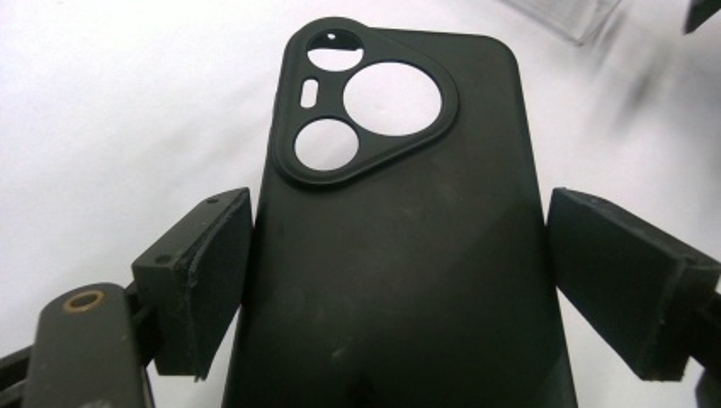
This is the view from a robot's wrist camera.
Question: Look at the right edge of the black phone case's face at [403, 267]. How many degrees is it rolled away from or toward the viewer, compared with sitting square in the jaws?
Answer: 1 degree away from the viewer

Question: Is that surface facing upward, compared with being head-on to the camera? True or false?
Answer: true

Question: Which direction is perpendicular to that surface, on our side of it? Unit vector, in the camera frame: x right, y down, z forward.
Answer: [0.02, -0.39, -0.92]

